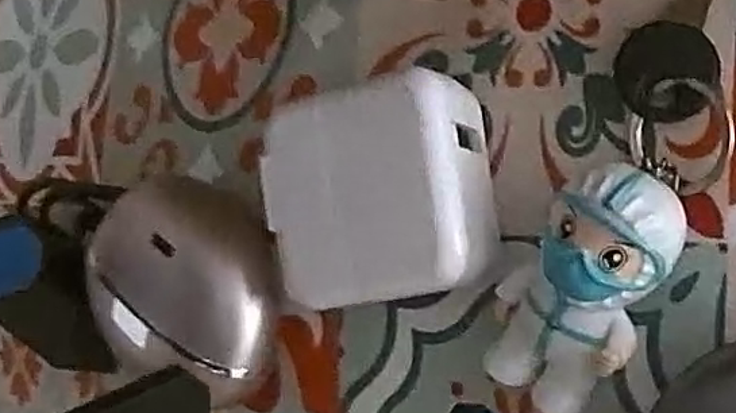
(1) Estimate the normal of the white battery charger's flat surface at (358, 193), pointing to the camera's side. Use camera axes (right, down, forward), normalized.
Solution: (-0.47, 0.01, -0.89)
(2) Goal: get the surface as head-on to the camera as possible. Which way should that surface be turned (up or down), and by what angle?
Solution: turn it down by 1°
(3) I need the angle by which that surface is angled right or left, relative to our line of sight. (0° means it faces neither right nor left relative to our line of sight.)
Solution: left by 28°
